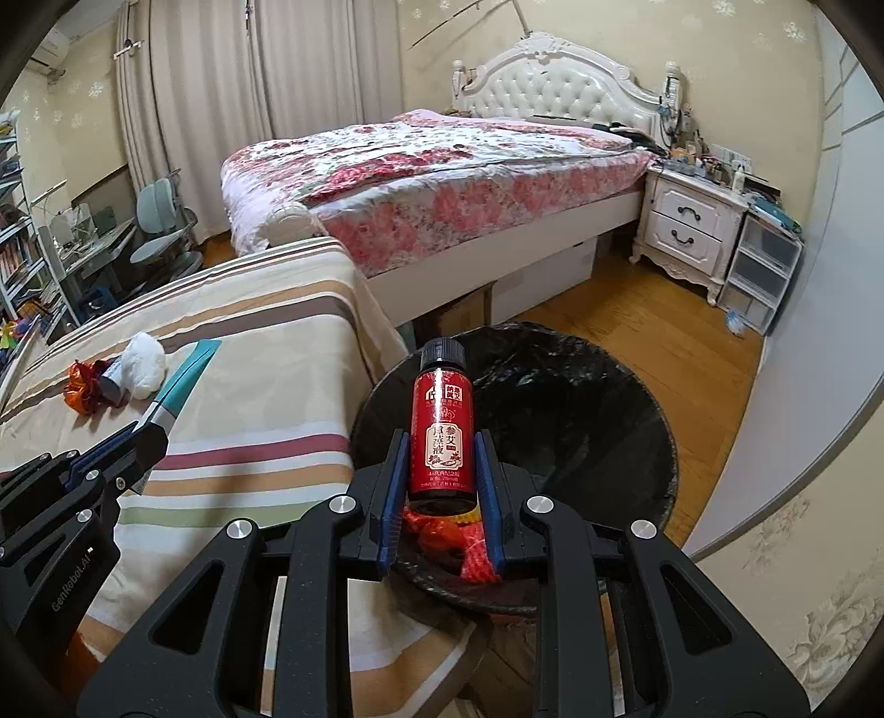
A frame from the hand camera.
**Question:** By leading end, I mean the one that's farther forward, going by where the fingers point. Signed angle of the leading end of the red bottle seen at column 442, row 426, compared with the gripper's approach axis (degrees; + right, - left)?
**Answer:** 0

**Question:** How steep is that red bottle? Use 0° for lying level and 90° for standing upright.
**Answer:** 5 deg

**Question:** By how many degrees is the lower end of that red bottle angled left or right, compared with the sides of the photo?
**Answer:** 0 deg

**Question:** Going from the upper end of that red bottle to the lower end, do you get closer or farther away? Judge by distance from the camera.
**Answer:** Closer

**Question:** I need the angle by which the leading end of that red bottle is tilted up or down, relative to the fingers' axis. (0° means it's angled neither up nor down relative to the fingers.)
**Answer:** 34 deg up

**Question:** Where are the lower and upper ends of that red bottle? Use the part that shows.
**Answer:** column 442, row 515 and column 442, row 337

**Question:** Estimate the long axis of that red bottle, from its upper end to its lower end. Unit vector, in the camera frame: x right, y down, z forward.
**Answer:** x=0.00, y=0.76, z=-0.66

